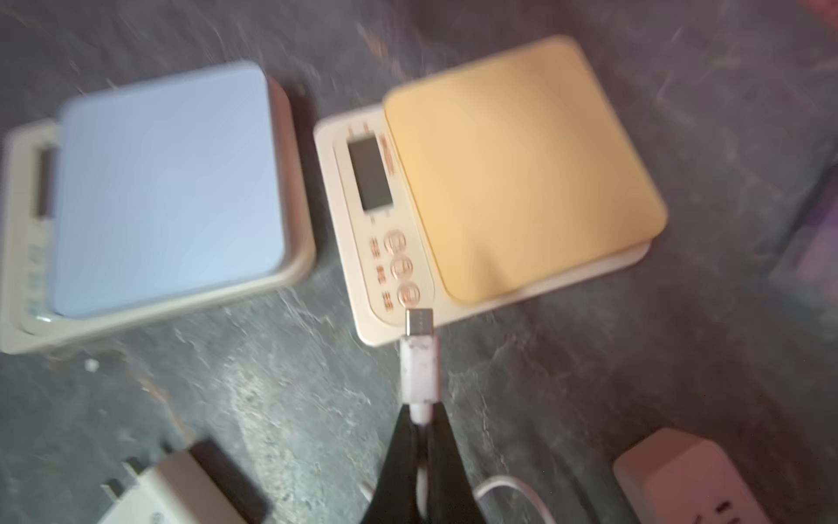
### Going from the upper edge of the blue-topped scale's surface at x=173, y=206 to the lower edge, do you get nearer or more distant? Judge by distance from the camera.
nearer

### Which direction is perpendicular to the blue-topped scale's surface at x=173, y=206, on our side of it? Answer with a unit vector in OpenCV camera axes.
x=0.00, y=-0.21, z=-0.98

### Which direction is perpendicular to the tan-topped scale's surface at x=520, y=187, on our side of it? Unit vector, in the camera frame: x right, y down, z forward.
x=-0.01, y=-0.22, z=-0.97

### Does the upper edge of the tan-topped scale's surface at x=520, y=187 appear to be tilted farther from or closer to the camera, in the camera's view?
farther

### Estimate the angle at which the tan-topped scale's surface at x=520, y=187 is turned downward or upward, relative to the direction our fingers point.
up by 40°

